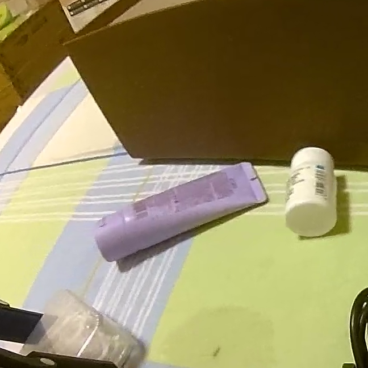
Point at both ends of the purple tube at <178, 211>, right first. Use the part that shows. <260, 179> and <97, 246>
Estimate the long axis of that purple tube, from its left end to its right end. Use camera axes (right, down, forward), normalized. [0.94, -0.34, 0.08]
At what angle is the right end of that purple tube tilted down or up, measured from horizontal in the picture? Up by 23°
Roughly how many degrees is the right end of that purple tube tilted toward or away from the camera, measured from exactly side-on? Away by 3°
